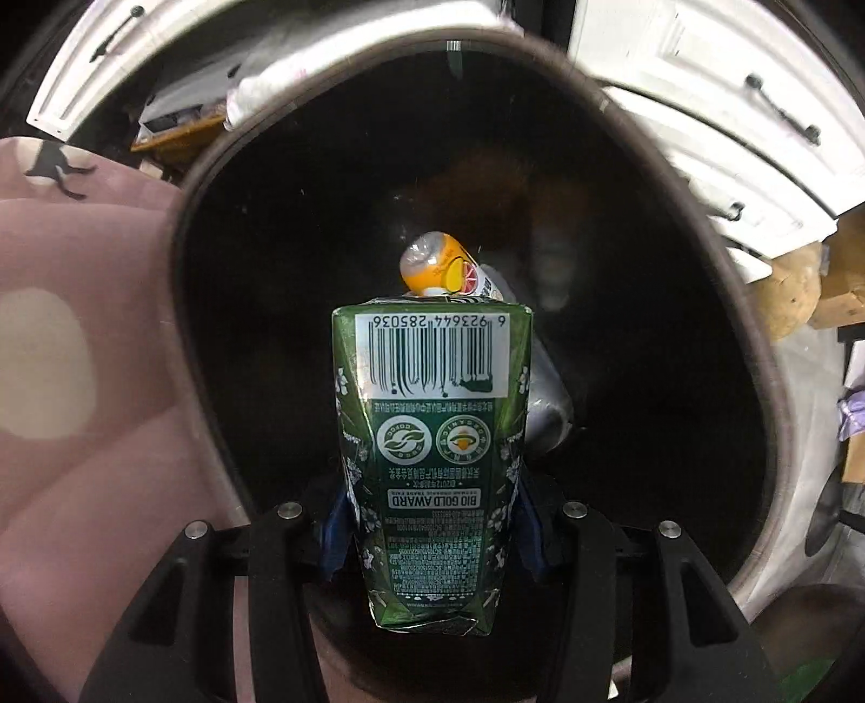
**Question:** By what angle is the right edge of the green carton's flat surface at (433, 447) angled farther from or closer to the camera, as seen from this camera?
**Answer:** closer by 2 degrees

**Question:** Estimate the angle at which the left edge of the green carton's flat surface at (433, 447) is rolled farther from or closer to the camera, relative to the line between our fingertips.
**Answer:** farther by 3 degrees

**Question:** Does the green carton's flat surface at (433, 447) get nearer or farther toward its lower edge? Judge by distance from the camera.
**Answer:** farther

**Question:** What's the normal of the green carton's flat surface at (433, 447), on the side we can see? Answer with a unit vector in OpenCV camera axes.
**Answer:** [-0.04, 0.11, -0.99]

